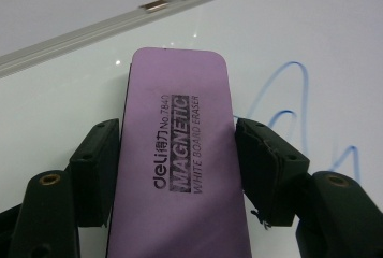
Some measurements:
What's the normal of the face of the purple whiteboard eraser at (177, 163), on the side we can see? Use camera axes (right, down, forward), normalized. (0.17, -0.46, -0.87)
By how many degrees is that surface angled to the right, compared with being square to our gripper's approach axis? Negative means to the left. 3
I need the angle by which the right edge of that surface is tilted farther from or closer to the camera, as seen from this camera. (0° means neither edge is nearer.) Farther by 8 deg.
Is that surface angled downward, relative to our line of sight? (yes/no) No.
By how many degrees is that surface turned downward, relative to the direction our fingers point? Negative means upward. -45
